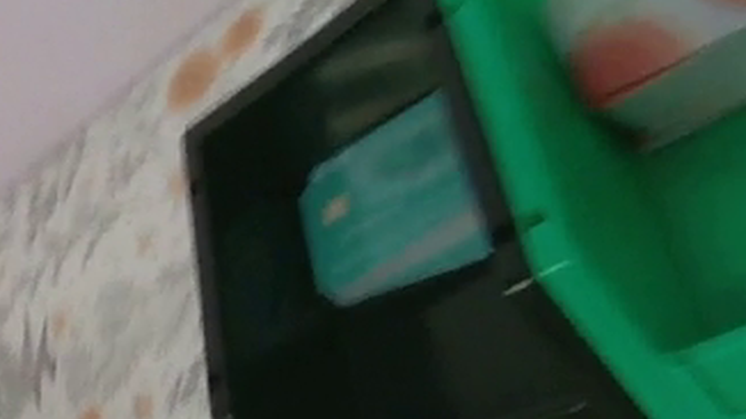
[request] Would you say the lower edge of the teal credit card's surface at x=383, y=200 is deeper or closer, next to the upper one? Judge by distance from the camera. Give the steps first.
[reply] Normal (right, down, forward): [-0.60, -0.33, -0.73]
Result: closer
